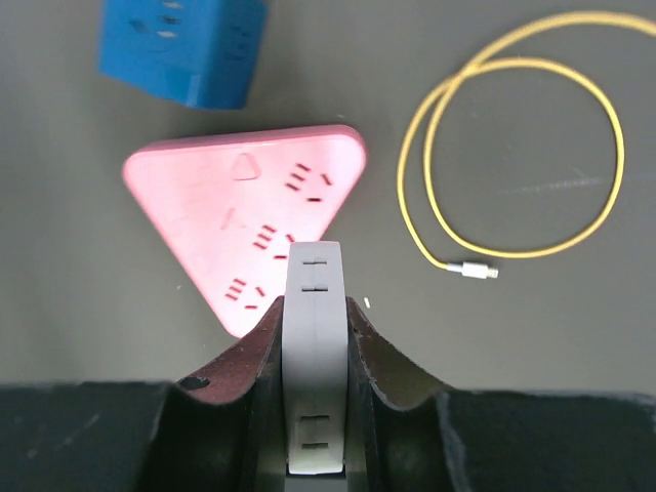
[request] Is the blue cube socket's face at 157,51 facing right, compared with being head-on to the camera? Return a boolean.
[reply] False
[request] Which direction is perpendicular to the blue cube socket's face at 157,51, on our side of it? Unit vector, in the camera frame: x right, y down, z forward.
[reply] x=-0.20, y=0.31, z=-0.93
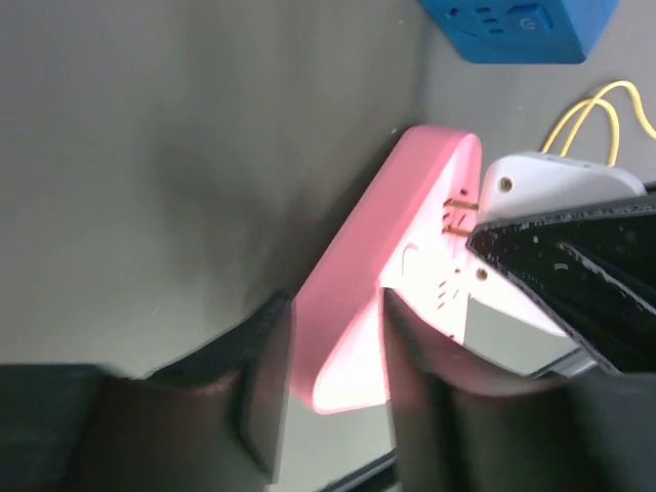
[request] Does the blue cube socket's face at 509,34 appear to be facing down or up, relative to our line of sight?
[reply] Down
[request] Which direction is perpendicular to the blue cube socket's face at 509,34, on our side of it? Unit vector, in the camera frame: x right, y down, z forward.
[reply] x=-0.47, y=0.88, z=0.08
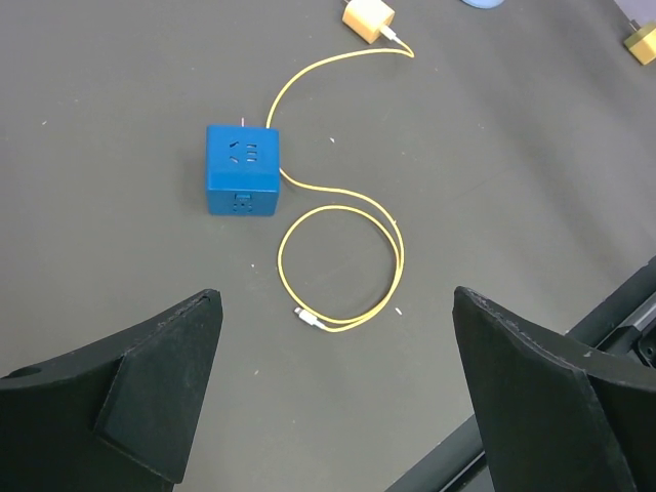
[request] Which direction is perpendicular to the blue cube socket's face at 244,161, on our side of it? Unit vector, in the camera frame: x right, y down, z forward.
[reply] x=0.20, y=-0.27, z=-0.94
